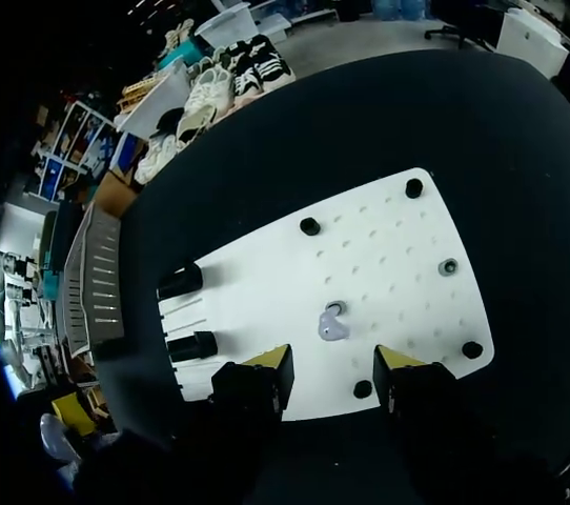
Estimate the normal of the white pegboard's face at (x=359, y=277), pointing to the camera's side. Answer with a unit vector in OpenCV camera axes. (-0.42, -0.19, -0.89)
